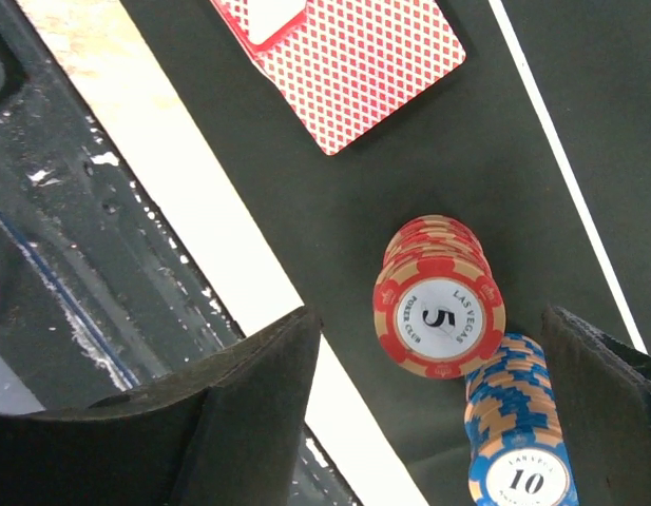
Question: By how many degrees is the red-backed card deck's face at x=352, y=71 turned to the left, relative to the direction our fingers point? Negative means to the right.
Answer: 3

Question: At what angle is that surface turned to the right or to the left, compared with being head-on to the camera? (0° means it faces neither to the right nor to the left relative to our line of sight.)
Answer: Left by 12 degrees.

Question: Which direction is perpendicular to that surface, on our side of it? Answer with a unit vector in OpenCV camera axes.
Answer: (-0.25, 0.29, -0.92)

